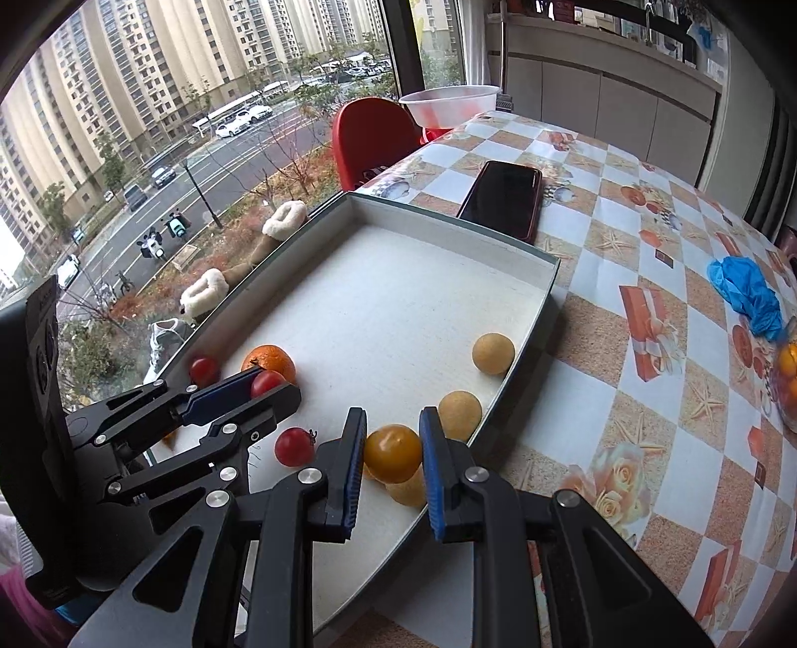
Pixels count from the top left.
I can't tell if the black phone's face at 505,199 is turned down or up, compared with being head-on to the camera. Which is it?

up

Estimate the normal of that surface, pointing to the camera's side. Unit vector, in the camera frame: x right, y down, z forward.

(-0.15, -0.57, -0.81)

